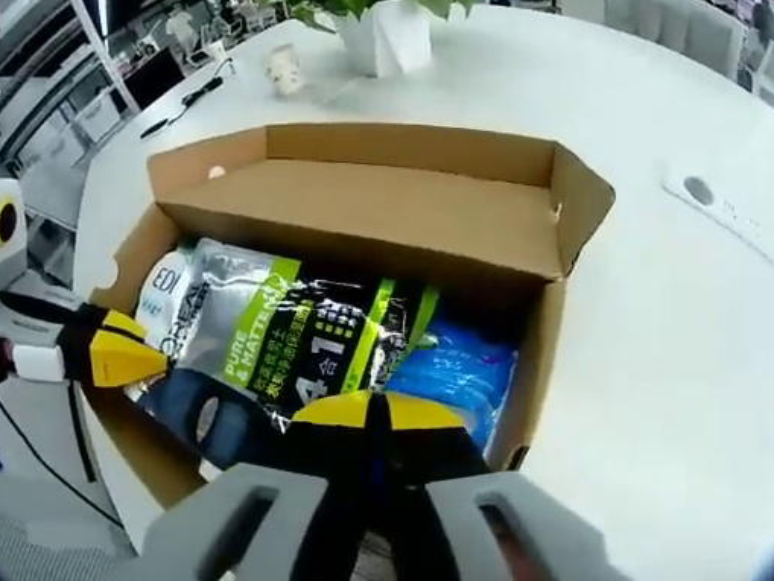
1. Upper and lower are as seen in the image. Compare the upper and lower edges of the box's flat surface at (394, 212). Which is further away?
the upper edge
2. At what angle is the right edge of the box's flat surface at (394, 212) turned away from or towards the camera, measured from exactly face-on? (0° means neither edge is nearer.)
away from the camera by 1°
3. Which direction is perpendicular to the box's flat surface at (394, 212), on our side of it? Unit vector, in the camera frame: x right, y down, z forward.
(0.00, -0.83, -0.56)
